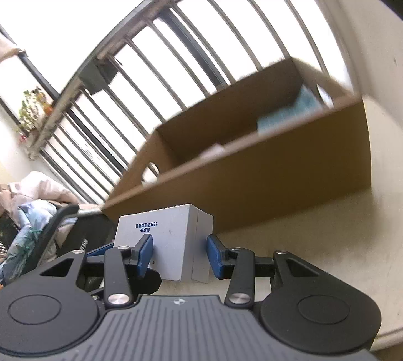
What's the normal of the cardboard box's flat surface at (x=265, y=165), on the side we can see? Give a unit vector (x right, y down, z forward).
[-0.17, 0.65, -0.74]
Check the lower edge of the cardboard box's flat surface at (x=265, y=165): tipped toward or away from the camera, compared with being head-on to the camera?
away
